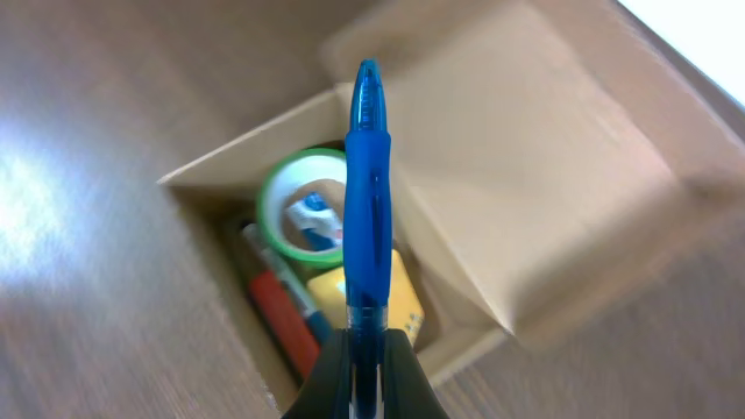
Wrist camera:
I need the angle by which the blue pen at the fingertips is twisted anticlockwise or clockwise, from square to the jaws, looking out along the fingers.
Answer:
clockwise by 1 deg
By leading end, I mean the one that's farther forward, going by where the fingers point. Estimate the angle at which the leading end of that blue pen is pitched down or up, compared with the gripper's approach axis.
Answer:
up by 61 deg
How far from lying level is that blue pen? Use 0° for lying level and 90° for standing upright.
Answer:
11 deg
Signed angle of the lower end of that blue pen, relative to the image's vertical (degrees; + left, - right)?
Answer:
1
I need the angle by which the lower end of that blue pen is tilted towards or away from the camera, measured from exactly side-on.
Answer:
towards by 1 deg
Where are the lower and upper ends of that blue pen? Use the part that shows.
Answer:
(365,418) and (371,60)
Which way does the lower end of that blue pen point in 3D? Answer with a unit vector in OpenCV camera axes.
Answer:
(-0.02, 1.00, -0.08)
